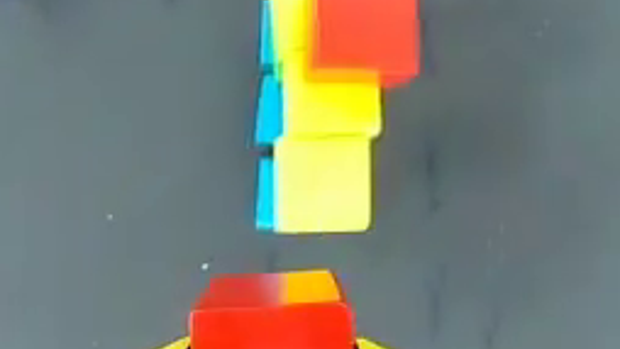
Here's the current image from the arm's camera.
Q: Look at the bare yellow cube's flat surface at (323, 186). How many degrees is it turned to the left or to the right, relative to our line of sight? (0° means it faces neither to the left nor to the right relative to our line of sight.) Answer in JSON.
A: {"direction": "right", "degrees": 4}
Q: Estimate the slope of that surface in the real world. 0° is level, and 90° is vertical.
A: 1 degree
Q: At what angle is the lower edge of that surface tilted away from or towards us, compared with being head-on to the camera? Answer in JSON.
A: {"direction": "away", "degrees": 1}
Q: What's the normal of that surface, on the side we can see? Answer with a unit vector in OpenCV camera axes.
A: (0.05, -0.01, -1.00)
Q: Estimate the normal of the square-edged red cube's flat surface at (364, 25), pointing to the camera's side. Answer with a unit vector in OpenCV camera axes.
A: (0.06, 0.03, -1.00)
